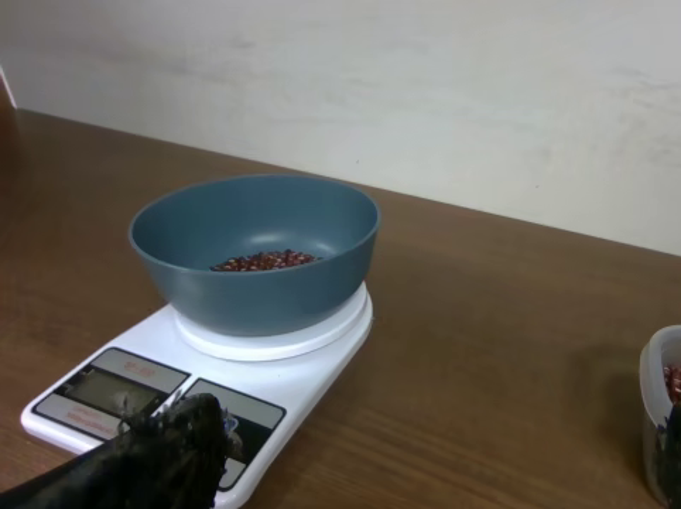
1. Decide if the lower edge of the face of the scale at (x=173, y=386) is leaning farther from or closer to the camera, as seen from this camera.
Closer
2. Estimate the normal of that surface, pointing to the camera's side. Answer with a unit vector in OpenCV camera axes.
(-0.06, -0.82, -0.57)
